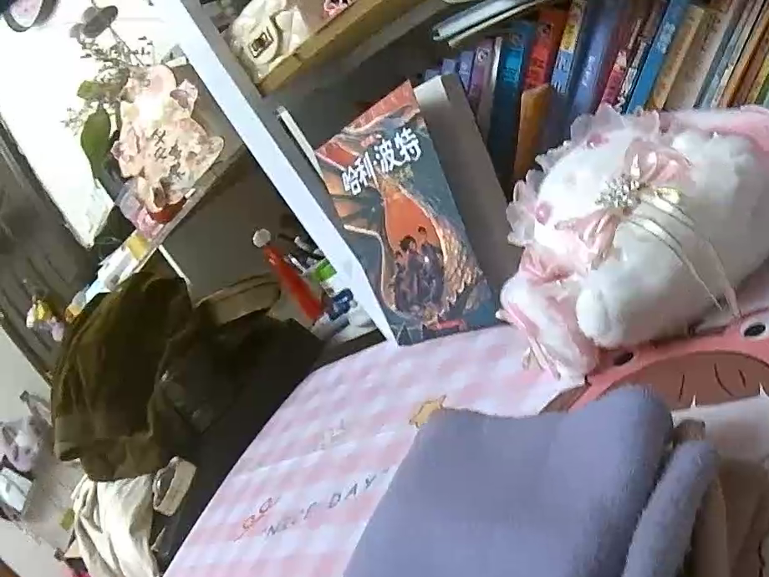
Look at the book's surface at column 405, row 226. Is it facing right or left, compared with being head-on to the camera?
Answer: left
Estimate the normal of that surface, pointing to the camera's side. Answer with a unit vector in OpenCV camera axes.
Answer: (-0.74, 0.40, -0.54)
